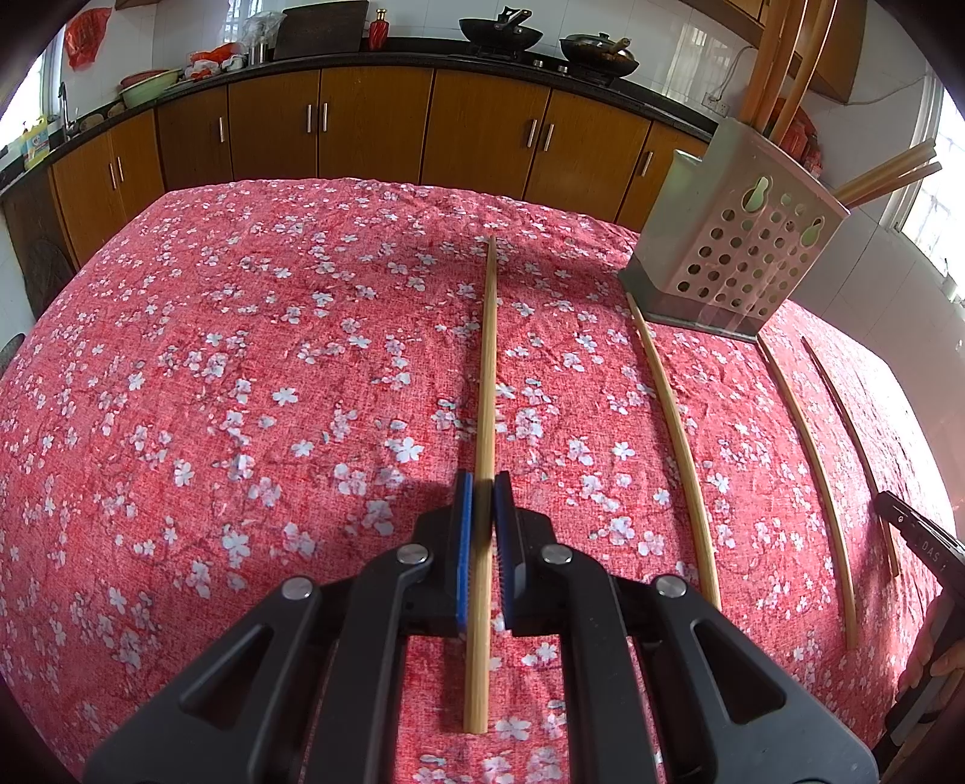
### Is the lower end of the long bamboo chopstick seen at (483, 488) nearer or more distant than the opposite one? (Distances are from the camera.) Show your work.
Ends: lower (474, 734); upper (491, 236)
Axis, upper to lower (right, down, forward): x=-0.03, y=0.78, z=-0.63
Result: Nearer.

